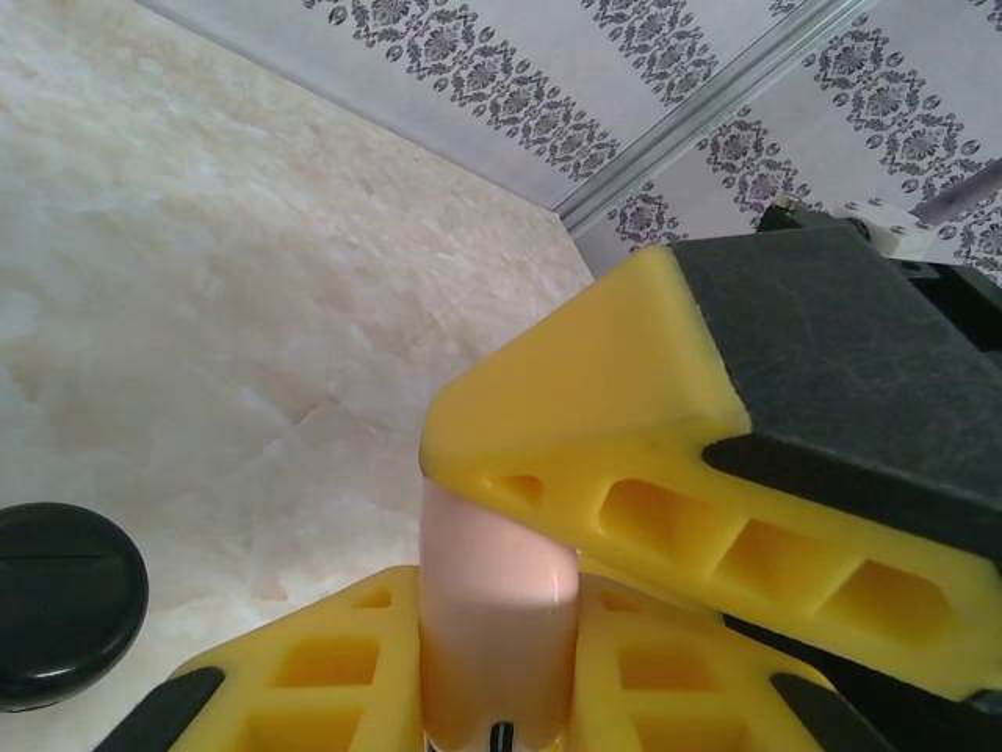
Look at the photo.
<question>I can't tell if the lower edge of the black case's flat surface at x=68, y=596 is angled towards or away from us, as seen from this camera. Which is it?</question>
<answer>Towards us</answer>
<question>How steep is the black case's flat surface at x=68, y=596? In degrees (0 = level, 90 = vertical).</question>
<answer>1°</answer>
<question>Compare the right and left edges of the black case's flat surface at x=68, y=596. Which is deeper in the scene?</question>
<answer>The right edge</answer>
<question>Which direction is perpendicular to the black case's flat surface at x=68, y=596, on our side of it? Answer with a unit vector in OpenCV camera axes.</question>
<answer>x=0.73, y=-0.52, z=-0.44</answer>
